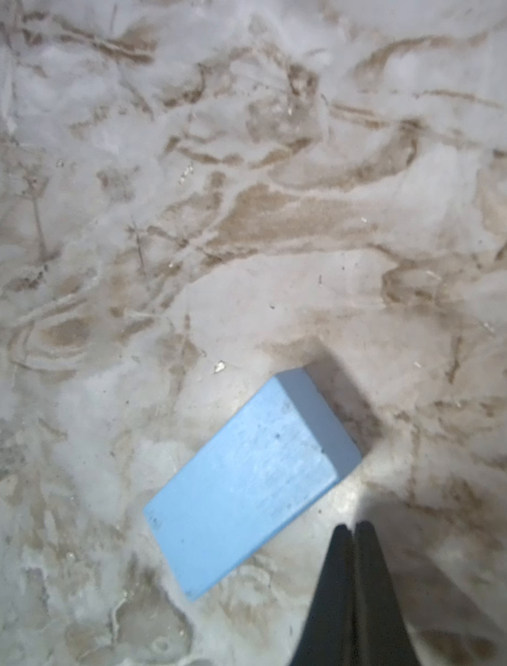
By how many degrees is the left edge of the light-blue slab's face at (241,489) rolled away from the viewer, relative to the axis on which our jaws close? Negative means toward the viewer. 22
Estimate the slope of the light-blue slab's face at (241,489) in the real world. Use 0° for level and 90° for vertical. 0°
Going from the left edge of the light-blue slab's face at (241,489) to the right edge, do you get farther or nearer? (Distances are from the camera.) nearer
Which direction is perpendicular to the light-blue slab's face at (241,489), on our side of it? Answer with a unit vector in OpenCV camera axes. (-0.59, 0.01, -0.80)
